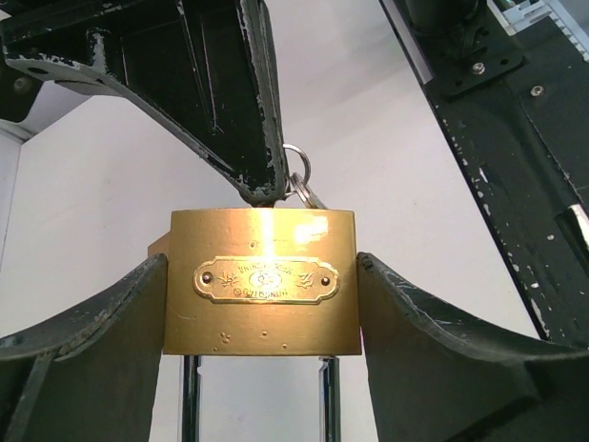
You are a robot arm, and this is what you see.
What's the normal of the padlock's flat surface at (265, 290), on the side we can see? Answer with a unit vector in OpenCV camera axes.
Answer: [0.09, -0.20, -0.98]
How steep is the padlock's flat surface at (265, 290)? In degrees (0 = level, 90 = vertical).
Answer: 33 degrees.
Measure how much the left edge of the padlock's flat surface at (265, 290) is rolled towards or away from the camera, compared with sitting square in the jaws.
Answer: Towards by 2 degrees.
